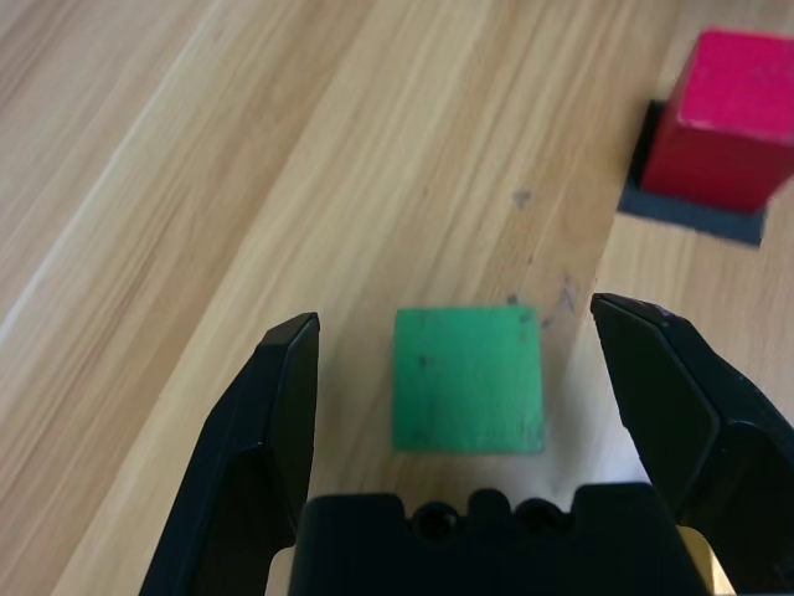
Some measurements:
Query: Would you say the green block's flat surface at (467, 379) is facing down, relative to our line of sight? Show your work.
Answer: Normal (right, down, forward): (-0.17, -0.32, -0.93)
Result: Nope.
